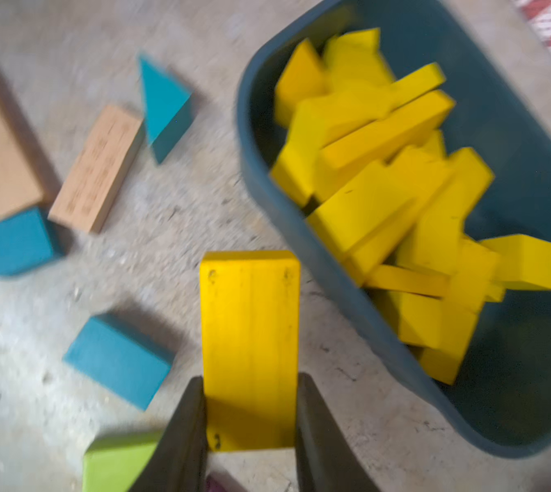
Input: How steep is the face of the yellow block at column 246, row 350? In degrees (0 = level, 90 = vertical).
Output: 17°.
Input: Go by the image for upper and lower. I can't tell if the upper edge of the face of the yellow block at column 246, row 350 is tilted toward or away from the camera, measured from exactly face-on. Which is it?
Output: Toward.
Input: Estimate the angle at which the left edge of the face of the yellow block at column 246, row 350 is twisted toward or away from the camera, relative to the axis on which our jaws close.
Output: 3° toward.
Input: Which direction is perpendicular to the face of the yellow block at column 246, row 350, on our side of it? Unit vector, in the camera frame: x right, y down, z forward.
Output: [0.14, 0.13, -0.98]
